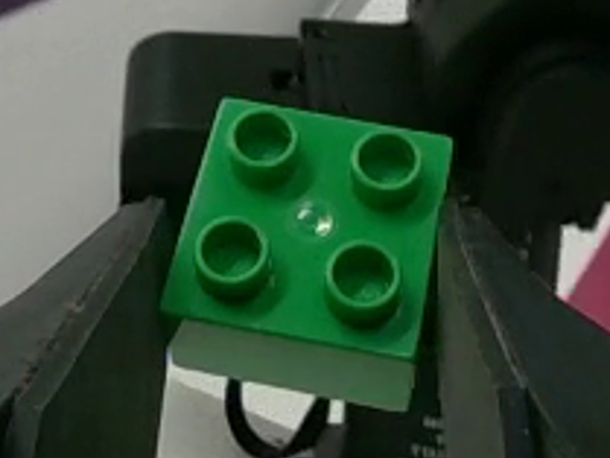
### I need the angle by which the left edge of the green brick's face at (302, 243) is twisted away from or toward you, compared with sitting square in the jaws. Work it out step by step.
Normal (right, down, forward): x=0.02, y=-0.37, z=-0.93
Line between the fingertips: x=1.00, y=-0.01, z=-0.04
Result: Toward by 3 degrees.

